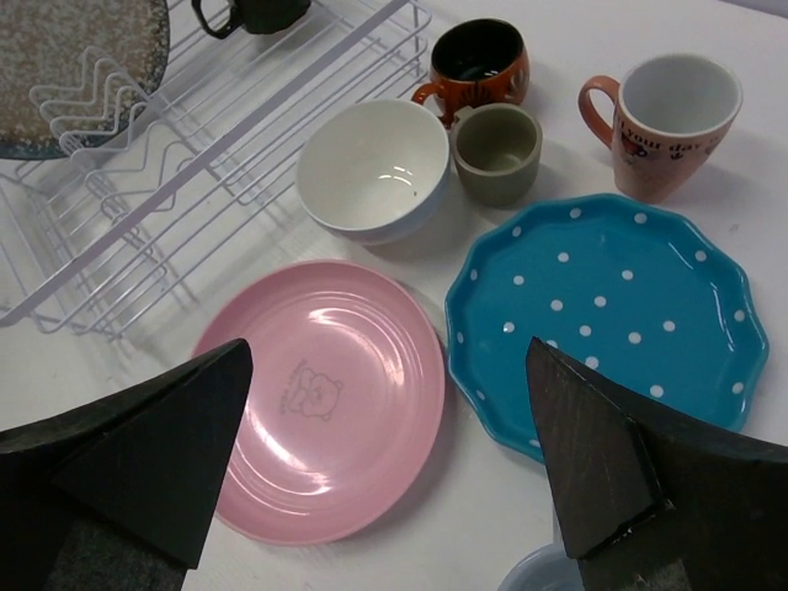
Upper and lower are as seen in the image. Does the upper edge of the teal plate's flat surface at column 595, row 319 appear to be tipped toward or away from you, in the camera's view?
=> Away from me
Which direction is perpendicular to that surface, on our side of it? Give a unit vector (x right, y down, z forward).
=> (-0.25, -0.38, -0.89)
